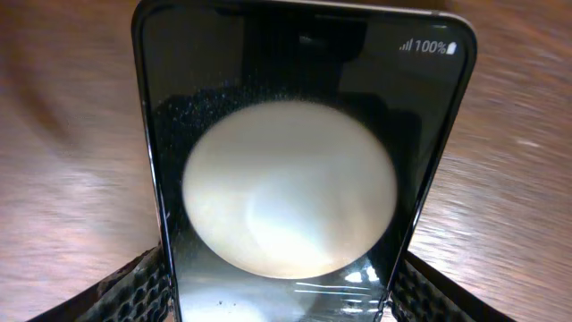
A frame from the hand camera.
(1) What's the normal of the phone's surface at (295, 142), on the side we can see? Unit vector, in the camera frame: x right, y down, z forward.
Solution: x=-0.01, y=0.42, z=-0.91
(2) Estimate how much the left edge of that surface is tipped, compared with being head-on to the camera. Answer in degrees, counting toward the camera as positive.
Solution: 1
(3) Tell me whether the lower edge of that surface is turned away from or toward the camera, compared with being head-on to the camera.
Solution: Away
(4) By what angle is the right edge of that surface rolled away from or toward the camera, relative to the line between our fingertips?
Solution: 0°
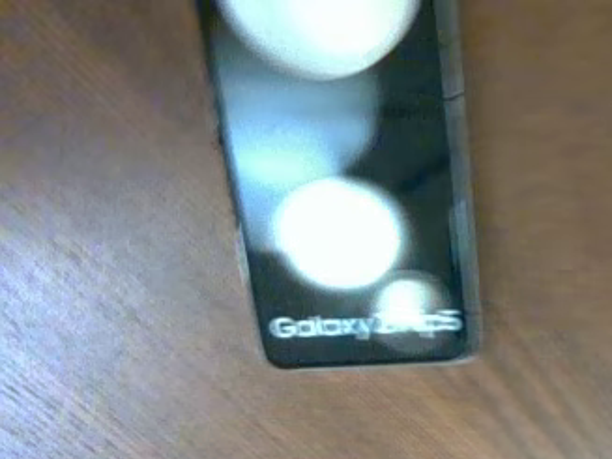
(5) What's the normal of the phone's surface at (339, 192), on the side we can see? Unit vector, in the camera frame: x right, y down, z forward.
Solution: x=-0.36, y=0.13, z=-0.92
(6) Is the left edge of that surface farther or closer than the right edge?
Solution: Farther
